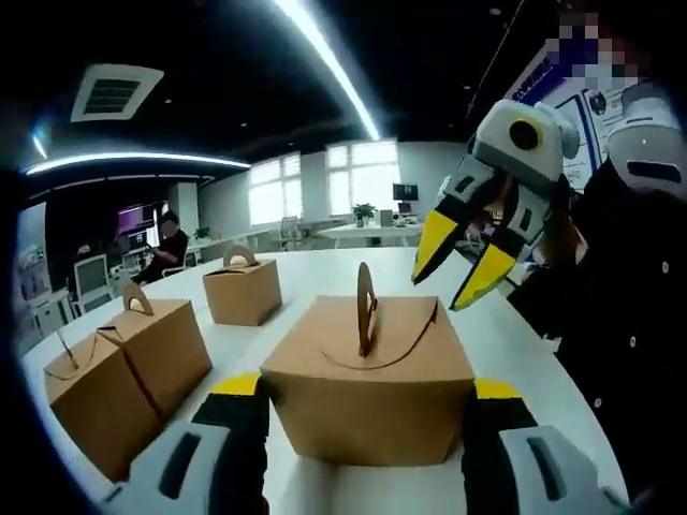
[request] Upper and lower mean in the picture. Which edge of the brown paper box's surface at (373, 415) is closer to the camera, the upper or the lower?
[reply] upper
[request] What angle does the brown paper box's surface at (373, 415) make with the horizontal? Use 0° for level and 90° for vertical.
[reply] 90 degrees
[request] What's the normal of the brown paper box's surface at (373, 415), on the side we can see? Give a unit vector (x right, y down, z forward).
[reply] [-0.20, 0.19, -0.96]
